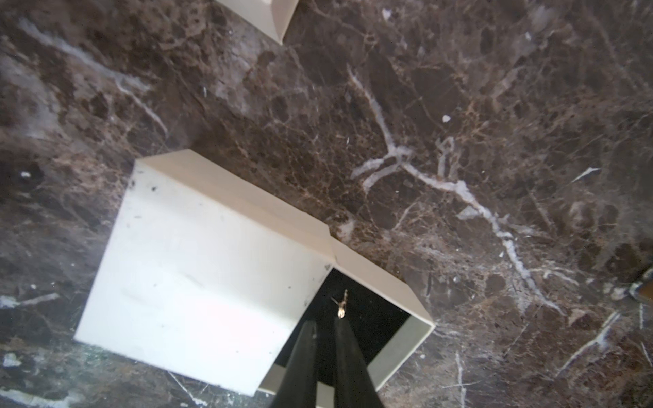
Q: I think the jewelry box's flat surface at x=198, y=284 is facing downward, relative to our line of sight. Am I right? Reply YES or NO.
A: YES
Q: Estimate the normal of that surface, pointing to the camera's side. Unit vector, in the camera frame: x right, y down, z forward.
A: (0.11, 0.30, -0.95)
